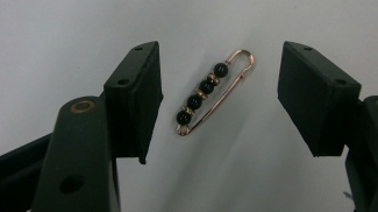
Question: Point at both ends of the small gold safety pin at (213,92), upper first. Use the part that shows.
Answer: (249,52) and (177,132)

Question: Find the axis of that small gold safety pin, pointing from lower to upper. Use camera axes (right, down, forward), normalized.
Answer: (0.68, -0.74, -0.03)

